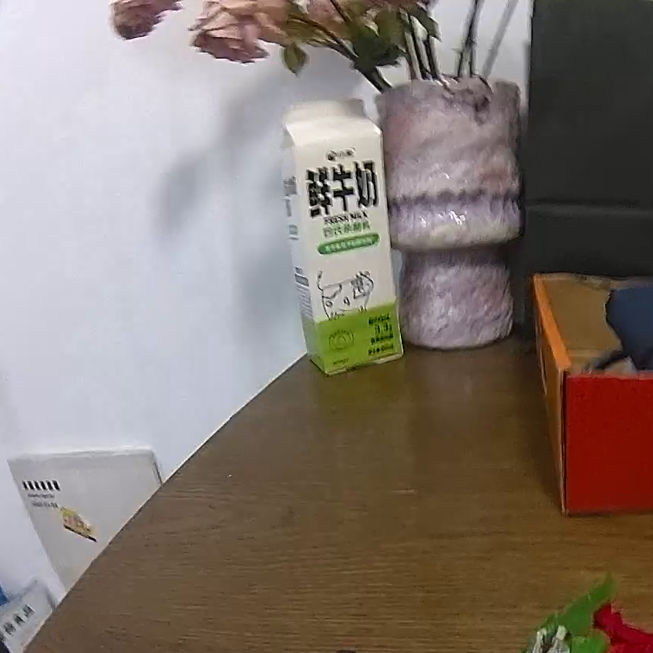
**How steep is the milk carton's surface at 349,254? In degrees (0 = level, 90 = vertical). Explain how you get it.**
Normal (right, down, forward): [0.23, 0.17, -0.96]
Up: [-0.16, -0.96, -0.23]
Result: 89 degrees

